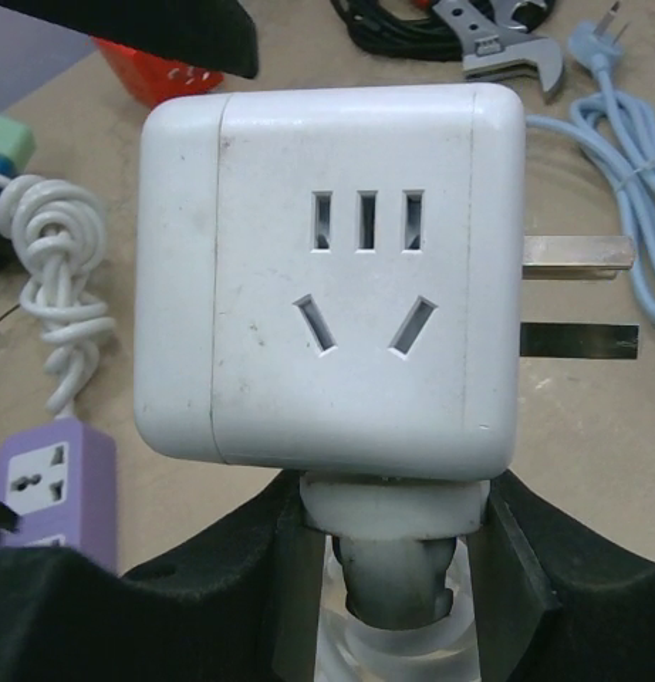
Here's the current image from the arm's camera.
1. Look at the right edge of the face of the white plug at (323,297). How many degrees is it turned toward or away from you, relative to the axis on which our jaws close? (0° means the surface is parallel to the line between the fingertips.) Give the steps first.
Normal (right, down, forward): (-0.28, -0.01, -0.96)
Line between the fingertips: (0.99, 0.00, -0.12)
Result: 9 deg toward me
